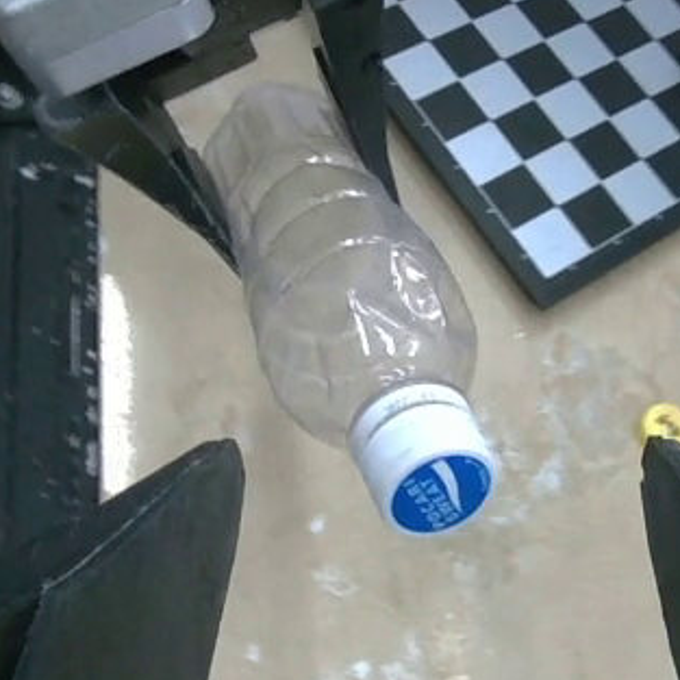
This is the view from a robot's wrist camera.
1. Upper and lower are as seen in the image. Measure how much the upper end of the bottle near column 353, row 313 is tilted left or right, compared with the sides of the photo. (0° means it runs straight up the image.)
25 degrees left
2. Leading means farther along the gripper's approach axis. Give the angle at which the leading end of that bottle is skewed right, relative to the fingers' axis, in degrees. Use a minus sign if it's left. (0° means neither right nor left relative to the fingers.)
-22
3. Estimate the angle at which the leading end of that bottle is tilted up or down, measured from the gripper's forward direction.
2 degrees down
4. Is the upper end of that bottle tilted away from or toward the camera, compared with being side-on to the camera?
Away
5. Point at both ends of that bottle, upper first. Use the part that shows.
column 248, row 89 and column 454, row 527
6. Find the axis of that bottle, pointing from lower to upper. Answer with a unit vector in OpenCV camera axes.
[-0.30, -0.67, 0.68]
